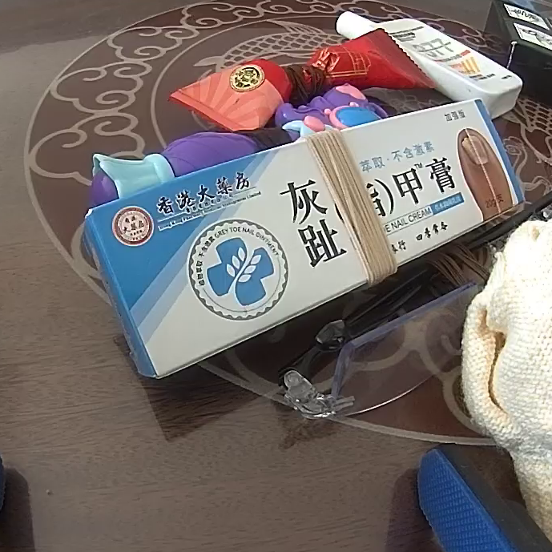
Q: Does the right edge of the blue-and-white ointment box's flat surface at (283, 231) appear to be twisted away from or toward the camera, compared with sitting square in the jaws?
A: away from the camera
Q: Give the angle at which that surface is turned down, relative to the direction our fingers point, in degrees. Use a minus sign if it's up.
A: -21
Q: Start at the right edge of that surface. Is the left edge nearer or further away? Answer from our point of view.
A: nearer
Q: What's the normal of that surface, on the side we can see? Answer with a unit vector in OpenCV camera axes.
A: x=0.39, y=-0.16, z=-0.91
